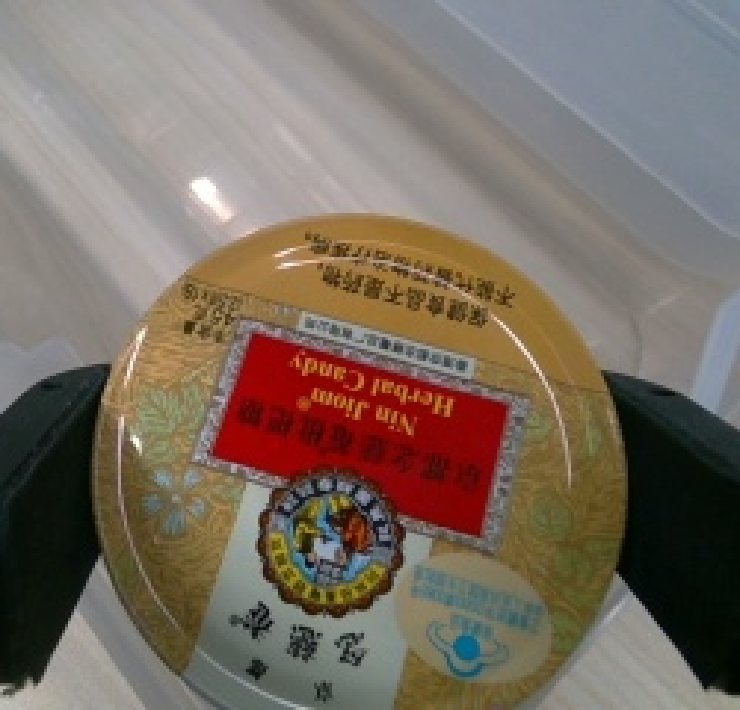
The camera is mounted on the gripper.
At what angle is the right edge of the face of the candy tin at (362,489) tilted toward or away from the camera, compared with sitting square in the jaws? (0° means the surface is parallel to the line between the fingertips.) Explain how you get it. Normal (right, down, forward): (0.12, -0.18, -0.98)
Line between the fingertips: (0.99, 0.01, 0.14)
Result: toward the camera by 2 degrees
